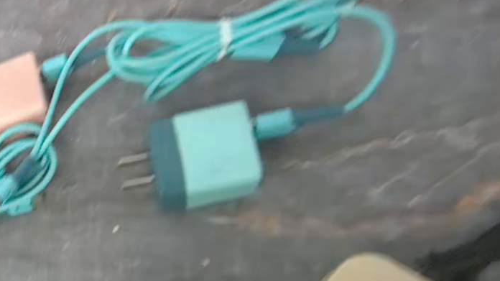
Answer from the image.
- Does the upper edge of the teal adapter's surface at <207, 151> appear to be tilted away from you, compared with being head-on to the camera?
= Yes
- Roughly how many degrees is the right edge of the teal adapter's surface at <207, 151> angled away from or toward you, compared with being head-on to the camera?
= Away by 5°
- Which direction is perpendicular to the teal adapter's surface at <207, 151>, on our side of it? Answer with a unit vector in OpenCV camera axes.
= (0.14, -0.42, -0.90)
